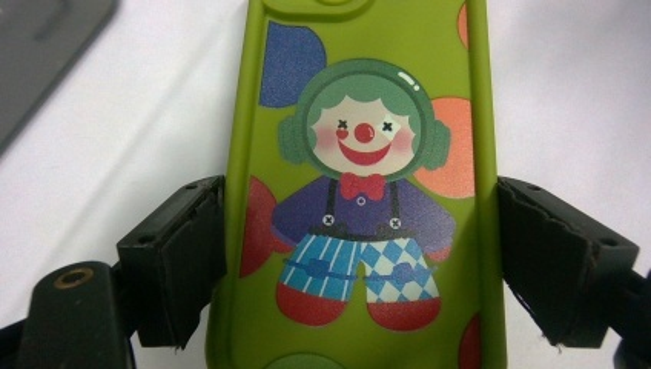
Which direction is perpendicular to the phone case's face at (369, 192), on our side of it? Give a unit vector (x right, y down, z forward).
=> [-0.03, -0.21, -0.98]
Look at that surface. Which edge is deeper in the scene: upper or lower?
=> Upper.
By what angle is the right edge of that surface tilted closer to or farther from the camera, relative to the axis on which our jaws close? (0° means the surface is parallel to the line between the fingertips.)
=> 2° closer.
